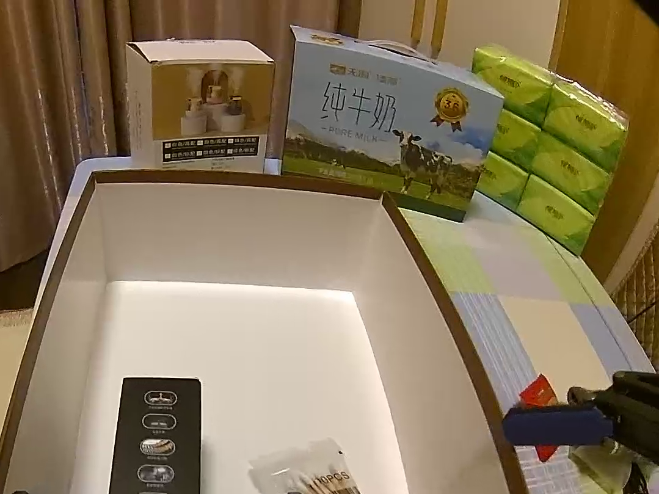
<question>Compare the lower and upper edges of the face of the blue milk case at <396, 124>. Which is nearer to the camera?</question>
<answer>Upper</answer>
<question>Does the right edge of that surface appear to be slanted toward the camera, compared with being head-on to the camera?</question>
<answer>No</answer>
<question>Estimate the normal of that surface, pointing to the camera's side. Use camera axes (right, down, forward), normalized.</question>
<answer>[0.08, 0.56, -0.82]</answer>
